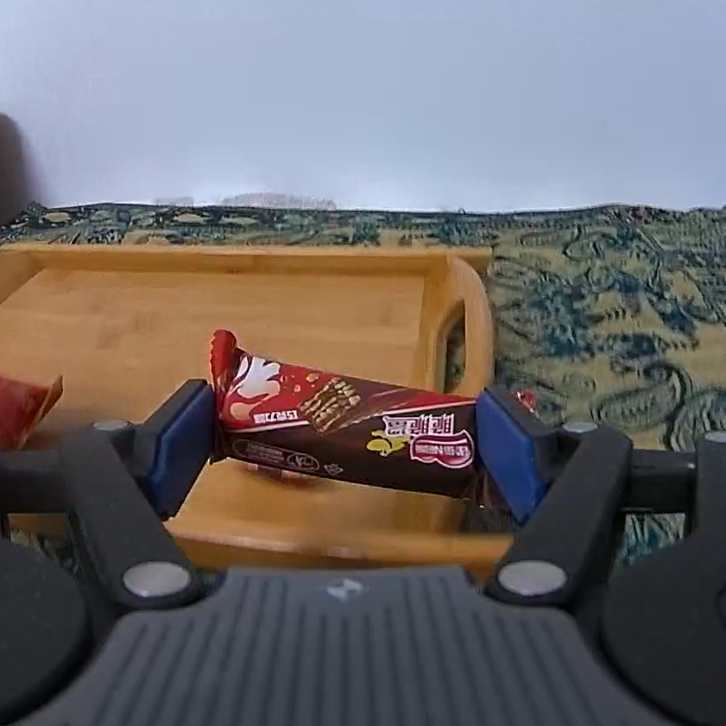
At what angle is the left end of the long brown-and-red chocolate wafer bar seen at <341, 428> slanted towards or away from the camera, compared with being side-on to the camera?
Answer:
3° away
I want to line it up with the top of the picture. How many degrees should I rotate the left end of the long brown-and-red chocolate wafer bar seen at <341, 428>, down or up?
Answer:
turn it 13° down
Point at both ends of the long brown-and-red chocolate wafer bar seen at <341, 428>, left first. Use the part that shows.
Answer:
<196, 392> and <487, 457>
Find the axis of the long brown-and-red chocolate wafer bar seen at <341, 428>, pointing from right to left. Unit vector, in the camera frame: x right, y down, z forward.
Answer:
[-0.98, -0.21, 0.04]
